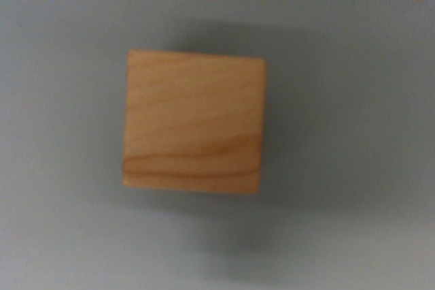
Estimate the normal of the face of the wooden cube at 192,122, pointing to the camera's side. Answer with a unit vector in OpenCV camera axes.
(0.01, 0.01, -1.00)

